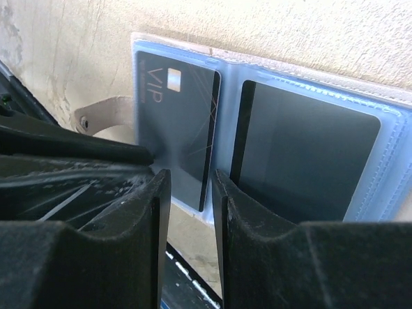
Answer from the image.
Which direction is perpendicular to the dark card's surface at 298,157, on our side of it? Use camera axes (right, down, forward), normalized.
(-0.60, 0.31, -0.74)

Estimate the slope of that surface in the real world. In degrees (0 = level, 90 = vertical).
2 deg.

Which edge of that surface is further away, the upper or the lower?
The lower edge.

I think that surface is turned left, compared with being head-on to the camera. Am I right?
Yes.

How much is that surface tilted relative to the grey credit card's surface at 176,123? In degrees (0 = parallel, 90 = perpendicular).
3 deg.

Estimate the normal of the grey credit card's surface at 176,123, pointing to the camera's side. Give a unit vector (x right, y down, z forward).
(-0.58, 0.37, -0.73)

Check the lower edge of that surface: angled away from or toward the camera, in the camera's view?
Away from the camera.

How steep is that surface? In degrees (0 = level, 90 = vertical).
4 deg.

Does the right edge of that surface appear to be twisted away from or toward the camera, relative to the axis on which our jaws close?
Toward the camera.

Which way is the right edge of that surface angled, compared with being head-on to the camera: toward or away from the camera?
Toward the camera.

